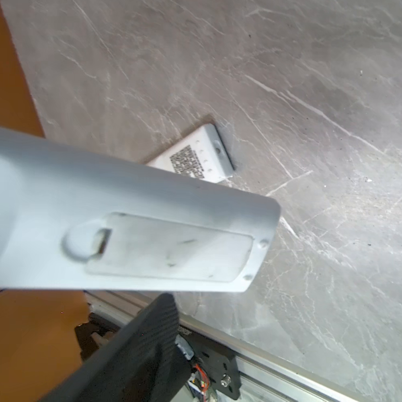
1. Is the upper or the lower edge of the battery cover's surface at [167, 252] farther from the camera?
Lower.
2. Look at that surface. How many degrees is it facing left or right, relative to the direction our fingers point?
Right by 27 degrees.
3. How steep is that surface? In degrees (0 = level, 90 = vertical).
56 degrees.
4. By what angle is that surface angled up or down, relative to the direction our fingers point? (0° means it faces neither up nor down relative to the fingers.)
Up by 5 degrees.
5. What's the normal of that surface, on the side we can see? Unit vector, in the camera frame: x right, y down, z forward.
x=0.14, y=0.46, z=-0.87
